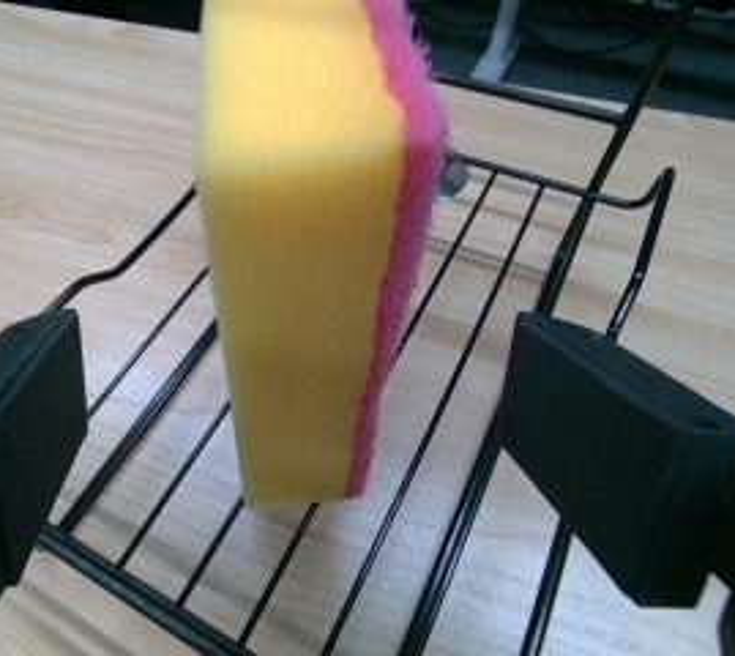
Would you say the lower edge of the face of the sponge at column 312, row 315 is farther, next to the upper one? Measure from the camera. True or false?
True

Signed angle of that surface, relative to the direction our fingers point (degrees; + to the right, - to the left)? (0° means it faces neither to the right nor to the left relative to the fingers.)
1

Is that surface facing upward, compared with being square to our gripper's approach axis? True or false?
False

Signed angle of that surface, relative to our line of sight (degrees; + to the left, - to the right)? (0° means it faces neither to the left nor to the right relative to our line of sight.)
-8

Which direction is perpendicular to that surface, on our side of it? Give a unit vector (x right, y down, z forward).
(0.14, 0.78, -0.61)

